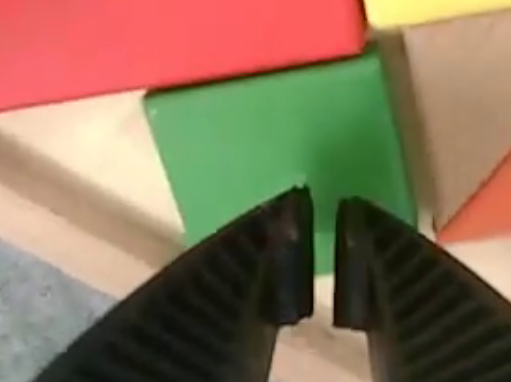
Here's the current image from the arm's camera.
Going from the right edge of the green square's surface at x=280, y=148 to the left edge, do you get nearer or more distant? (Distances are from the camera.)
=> more distant
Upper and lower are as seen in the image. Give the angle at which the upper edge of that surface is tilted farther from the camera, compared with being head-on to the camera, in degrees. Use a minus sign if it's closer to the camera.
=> -33
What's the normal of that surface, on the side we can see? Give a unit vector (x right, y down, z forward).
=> (-0.15, 0.58, -0.80)
